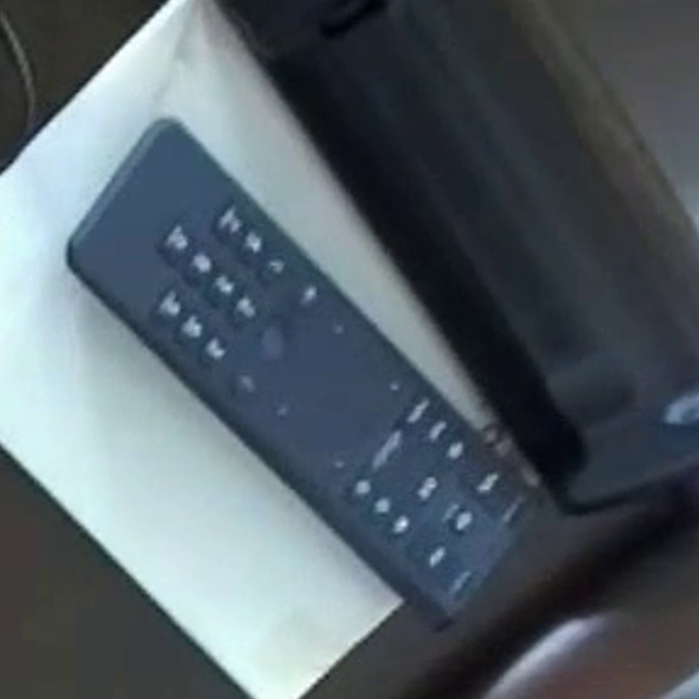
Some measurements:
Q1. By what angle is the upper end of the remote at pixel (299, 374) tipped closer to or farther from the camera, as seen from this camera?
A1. 32 degrees closer.

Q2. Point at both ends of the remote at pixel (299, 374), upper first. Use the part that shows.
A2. (108, 168) and (498, 589)

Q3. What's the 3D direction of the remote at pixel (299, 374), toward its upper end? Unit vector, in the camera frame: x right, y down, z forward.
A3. [-0.54, -0.65, -0.53]

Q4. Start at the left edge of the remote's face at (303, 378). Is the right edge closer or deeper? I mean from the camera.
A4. Deeper.

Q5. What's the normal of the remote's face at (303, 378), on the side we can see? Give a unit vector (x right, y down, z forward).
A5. [0.65, 0.07, -0.76]

